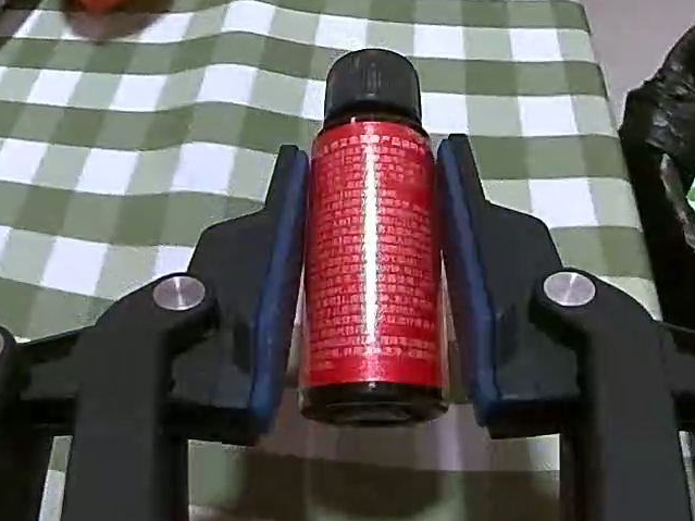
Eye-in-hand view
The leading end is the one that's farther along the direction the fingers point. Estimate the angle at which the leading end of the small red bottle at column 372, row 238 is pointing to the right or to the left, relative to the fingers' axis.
0 degrees
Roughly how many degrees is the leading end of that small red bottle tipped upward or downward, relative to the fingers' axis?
Upward by 27 degrees
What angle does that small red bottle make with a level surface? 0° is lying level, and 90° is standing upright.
3 degrees
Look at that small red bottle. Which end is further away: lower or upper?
The upper end
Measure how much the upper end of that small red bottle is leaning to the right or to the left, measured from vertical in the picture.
0 degrees
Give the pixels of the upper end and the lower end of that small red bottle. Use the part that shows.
column 372, row 49 and column 372, row 425
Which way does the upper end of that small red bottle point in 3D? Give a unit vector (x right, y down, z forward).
(0.02, -0.89, 0.45)
